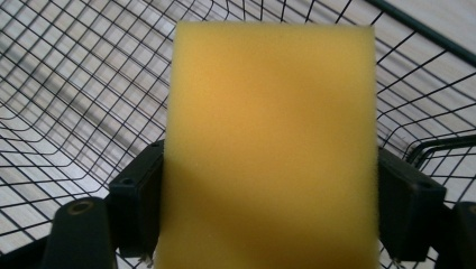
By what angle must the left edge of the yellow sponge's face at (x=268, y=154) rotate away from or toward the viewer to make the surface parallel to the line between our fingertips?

turn it 2 deg toward the viewer

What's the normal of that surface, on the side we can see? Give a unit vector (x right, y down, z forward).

x=-0.03, y=-0.02, z=-1.00

